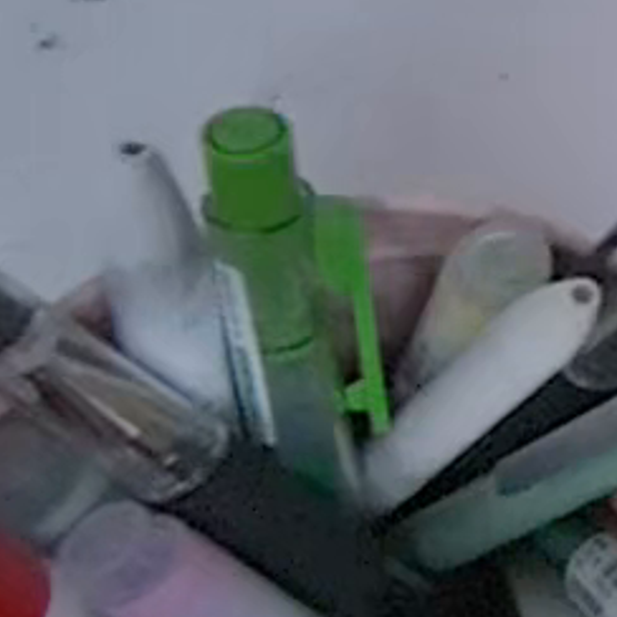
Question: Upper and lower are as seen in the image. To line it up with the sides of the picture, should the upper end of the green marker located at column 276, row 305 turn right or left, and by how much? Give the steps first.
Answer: Ends: upper column 236, row 109; lower column 317, row 500
Result: Turn it right by 12 deg

